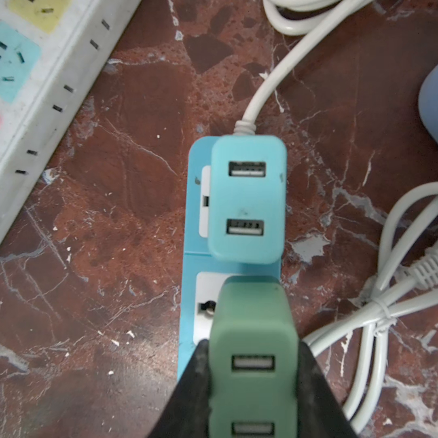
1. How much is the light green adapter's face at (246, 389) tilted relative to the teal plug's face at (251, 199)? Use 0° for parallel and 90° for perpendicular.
4°.
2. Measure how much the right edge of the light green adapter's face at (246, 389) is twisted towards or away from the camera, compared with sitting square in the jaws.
1° towards the camera.
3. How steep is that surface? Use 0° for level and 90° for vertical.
5°.
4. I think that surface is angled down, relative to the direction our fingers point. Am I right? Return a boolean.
False
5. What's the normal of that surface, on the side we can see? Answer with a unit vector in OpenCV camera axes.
[-0.12, 0.03, -0.99]
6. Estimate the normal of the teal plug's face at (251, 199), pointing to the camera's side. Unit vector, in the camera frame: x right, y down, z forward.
[-0.19, 0.05, -0.98]
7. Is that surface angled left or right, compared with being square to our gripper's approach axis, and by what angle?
6° left.
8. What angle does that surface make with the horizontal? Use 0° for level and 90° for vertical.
2°.
